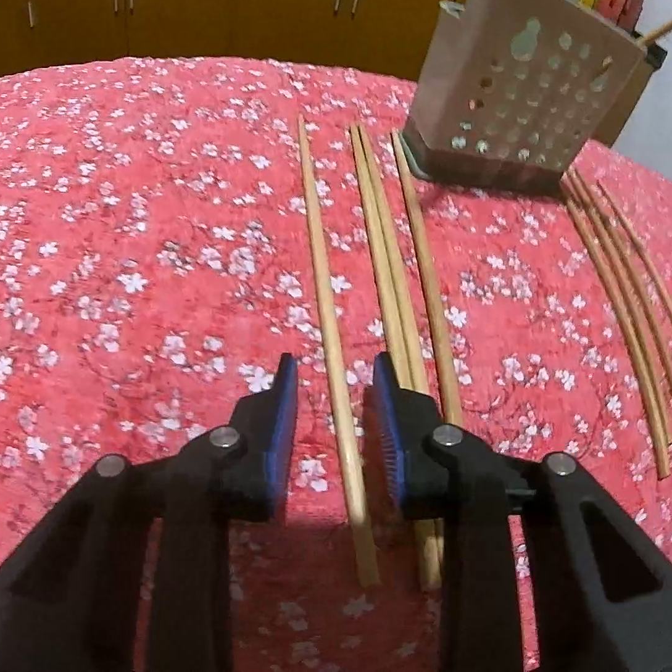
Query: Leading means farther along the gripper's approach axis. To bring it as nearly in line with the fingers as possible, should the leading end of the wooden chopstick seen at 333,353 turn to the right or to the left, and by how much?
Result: turn it right by 9 deg
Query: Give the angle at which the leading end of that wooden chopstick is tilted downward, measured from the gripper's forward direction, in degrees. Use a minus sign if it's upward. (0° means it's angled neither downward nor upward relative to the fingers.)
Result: -37
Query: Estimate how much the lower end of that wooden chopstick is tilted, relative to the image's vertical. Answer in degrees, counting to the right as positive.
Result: 8
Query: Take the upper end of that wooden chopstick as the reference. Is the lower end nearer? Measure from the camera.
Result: yes
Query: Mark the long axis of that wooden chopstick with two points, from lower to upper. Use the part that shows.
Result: 369,585 and 300,116
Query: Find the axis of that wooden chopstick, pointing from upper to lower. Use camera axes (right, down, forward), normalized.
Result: x=0.13, y=0.88, z=-0.46
